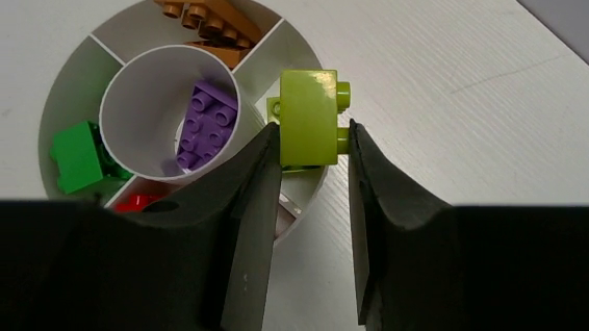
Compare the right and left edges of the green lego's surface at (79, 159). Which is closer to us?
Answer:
the right edge
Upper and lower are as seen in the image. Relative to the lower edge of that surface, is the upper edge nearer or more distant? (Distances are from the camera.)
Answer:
more distant
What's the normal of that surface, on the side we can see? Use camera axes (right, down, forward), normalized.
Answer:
(-0.10, -0.09, -0.99)
